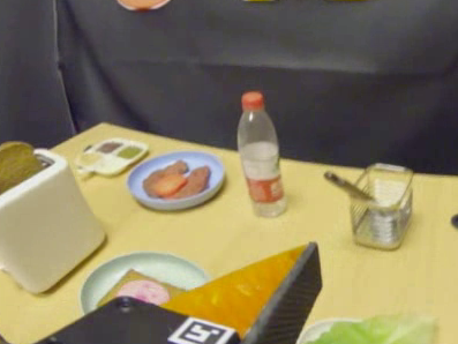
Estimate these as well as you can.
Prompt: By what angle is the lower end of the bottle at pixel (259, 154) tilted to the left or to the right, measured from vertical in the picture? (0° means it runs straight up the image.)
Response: right by 10°

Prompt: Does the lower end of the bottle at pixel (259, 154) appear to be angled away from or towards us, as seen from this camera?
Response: away

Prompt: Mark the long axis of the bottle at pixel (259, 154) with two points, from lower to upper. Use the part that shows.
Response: (272, 216) and (251, 91)

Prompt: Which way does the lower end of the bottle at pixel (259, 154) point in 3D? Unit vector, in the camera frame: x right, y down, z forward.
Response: x=0.15, y=0.90, z=0.40

